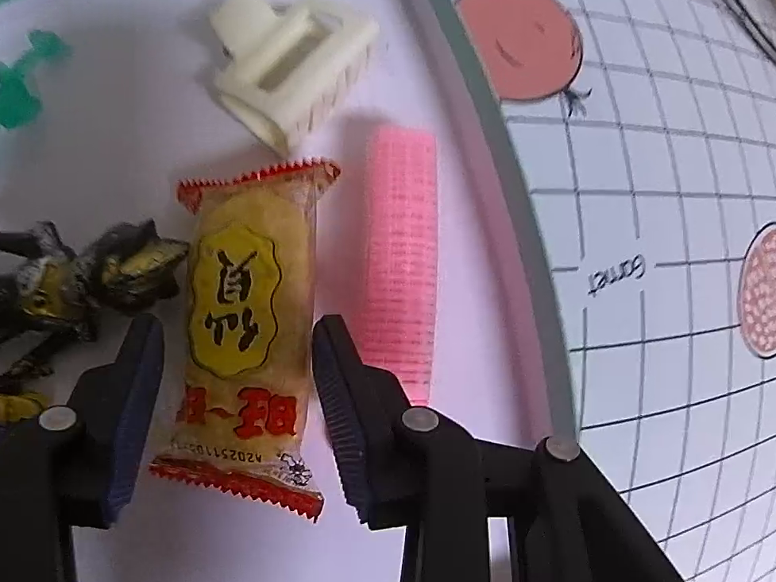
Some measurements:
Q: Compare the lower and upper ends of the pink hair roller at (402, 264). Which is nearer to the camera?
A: lower
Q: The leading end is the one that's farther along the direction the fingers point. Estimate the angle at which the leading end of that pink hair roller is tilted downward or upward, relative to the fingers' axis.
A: 57 degrees up
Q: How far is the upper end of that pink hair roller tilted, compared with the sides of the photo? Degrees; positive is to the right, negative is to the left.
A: 1
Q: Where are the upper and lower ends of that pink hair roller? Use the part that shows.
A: (399, 124) and (396, 404)
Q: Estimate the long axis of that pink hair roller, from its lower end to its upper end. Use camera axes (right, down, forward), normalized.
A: (0.02, -0.99, 0.15)
